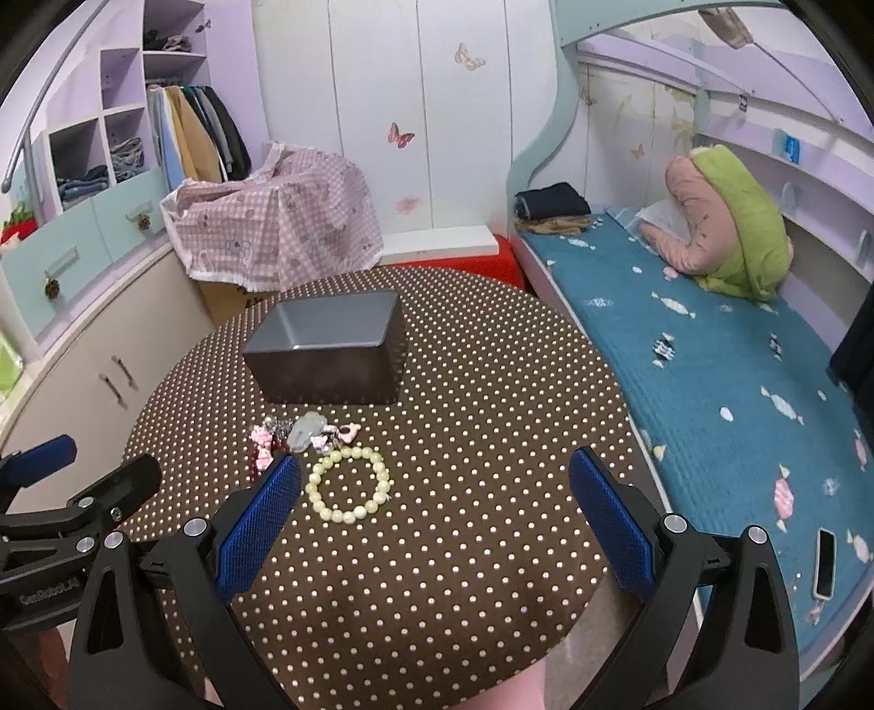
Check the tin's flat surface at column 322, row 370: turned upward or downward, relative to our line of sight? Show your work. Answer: Normal (right, down, forward): [-0.05, 0.63, -0.77]
Result: Down
